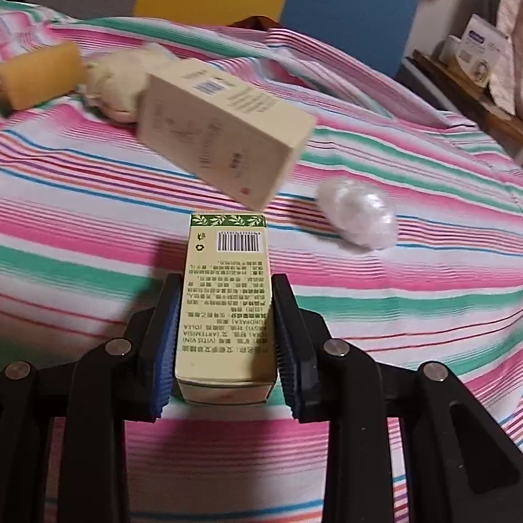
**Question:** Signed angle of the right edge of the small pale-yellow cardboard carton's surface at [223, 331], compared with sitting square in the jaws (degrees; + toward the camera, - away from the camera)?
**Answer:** 0

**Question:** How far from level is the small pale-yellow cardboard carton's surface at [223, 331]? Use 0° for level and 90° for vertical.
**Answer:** 15°

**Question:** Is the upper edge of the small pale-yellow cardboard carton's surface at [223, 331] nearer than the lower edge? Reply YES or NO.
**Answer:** NO

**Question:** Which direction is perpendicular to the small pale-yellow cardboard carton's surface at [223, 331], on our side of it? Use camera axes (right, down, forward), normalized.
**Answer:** x=0.09, y=-0.55, z=-0.83

